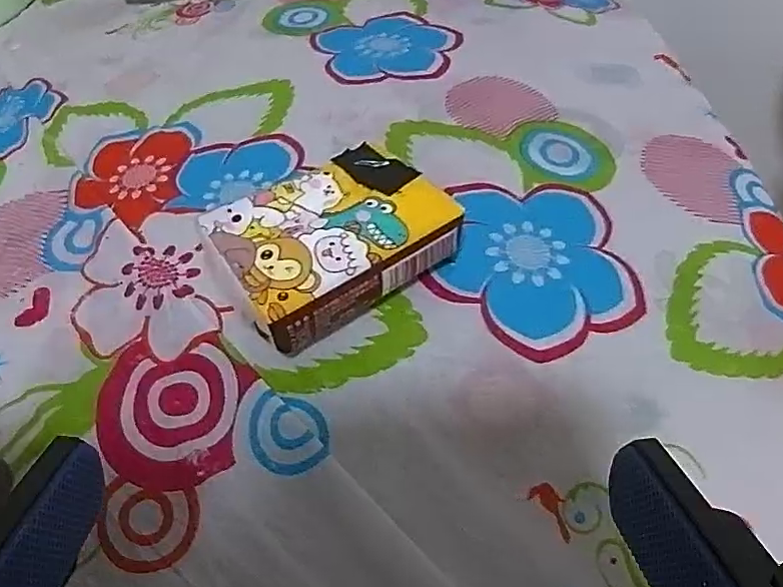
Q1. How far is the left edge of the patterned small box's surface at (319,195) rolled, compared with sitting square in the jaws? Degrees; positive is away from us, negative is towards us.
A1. 4

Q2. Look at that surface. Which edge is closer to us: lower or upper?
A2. Lower.

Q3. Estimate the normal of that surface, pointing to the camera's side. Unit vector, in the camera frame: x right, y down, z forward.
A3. x=-0.01, y=-0.64, z=-0.76

